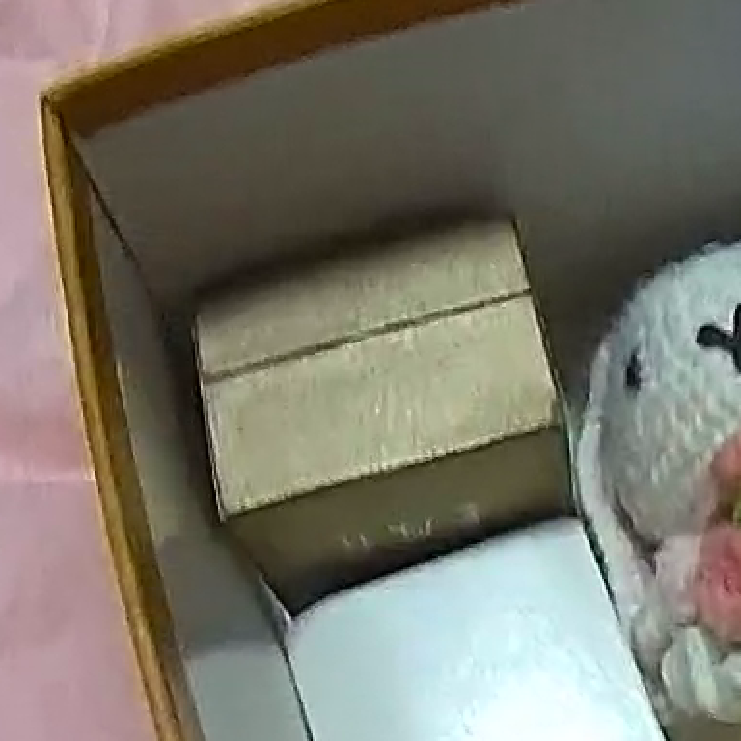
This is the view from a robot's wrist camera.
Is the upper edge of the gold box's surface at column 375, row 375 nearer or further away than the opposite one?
Further away

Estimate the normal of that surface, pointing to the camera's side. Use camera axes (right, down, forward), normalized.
[-0.14, -0.43, -0.89]

